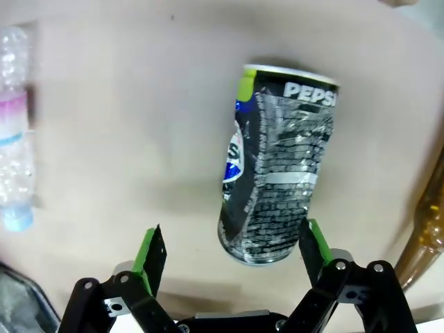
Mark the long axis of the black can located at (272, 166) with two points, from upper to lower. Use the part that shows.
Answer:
(295, 68) and (244, 262)
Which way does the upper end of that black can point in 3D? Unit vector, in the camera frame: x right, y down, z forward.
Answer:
(0.16, -0.90, -0.40)
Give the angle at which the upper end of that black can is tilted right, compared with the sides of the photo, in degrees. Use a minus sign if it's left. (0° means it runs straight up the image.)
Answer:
15
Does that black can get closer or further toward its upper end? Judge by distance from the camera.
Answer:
closer
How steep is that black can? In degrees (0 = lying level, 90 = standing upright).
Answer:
0°
